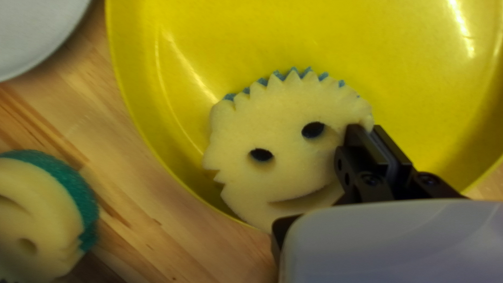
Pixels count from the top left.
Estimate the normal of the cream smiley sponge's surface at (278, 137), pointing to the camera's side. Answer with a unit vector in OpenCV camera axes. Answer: [-0.11, 0.38, -0.92]
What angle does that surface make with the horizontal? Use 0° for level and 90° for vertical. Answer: 5°
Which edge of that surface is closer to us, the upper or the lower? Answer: the upper edge
